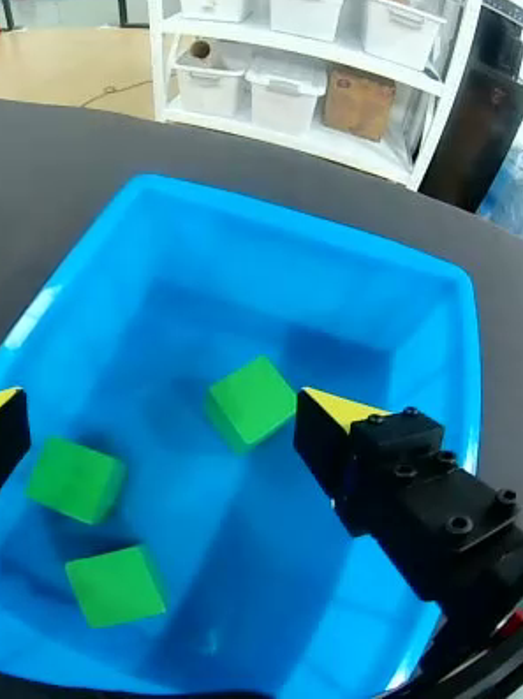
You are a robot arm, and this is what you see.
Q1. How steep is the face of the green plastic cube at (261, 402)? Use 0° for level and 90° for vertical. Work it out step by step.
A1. Normal (right, down, forward): (0.29, -0.30, -0.91)
Up: (0.16, -0.43, -0.89)
Result: 11°

